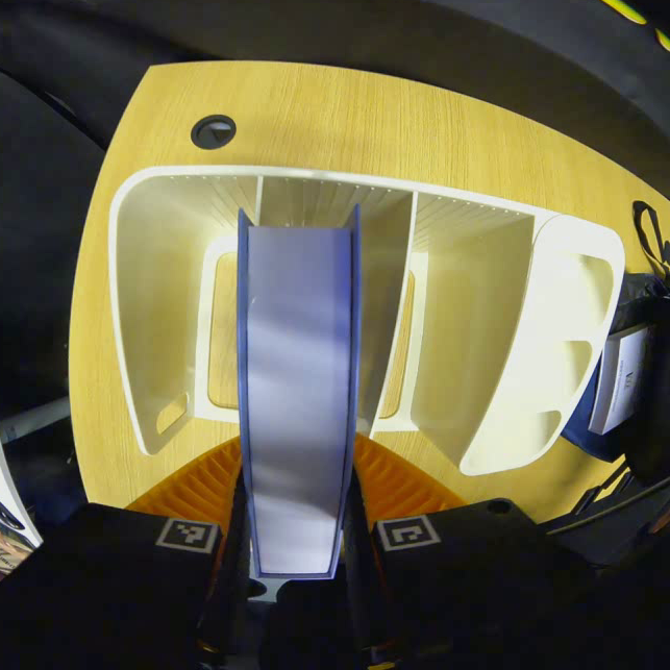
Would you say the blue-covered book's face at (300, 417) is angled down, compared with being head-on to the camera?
Yep.
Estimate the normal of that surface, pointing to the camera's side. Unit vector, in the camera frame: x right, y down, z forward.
(0.09, 0.11, -0.99)
